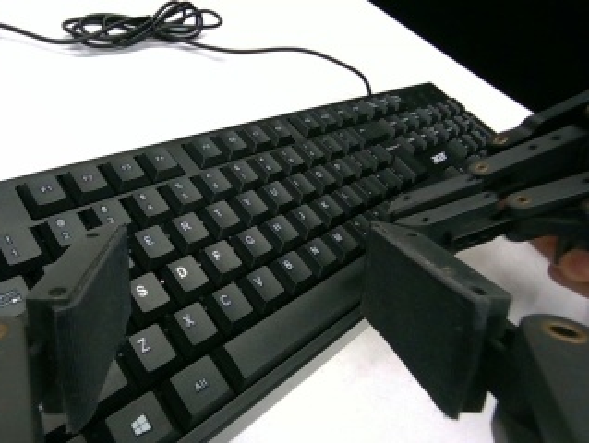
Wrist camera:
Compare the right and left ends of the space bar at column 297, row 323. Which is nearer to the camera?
Left

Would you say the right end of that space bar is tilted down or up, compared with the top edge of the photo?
Up

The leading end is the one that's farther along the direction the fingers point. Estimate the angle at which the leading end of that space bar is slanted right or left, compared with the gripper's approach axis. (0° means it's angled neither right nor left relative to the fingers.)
50 deg right

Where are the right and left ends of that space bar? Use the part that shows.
column 369, row 271 and column 225, row 375

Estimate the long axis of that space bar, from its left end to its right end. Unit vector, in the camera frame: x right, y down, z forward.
(0.63, -0.32, 0.71)

